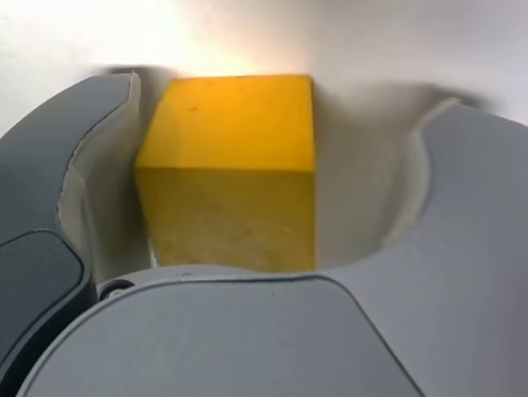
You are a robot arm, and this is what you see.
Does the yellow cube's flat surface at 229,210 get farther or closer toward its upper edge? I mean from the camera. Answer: Closer
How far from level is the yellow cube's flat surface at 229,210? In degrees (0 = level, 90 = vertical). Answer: 4°
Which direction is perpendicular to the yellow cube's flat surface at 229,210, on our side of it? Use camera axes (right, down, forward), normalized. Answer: (-0.06, 0.64, -0.76)
